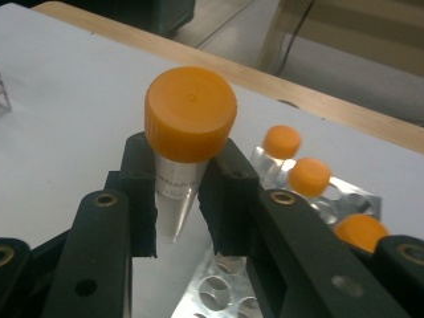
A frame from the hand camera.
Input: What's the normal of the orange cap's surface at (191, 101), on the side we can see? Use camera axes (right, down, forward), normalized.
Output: (0.19, -0.45, -0.87)
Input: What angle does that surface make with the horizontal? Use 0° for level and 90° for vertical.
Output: 15°
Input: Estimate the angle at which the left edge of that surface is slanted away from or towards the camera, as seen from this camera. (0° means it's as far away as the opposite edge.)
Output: 9° towards
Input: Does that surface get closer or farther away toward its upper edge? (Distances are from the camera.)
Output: farther away
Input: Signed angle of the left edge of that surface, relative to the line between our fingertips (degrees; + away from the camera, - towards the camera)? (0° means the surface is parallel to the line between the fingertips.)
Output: 0
